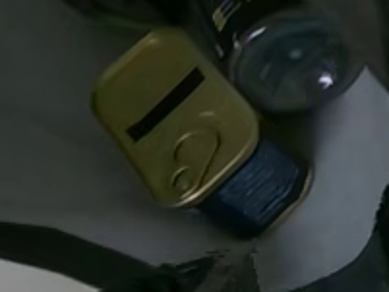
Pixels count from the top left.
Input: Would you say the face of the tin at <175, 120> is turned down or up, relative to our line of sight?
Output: Up.
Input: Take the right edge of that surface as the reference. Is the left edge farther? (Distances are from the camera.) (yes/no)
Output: Yes.
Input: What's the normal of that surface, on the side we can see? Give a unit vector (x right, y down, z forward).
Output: x=-0.61, y=-0.43, z=-0.67
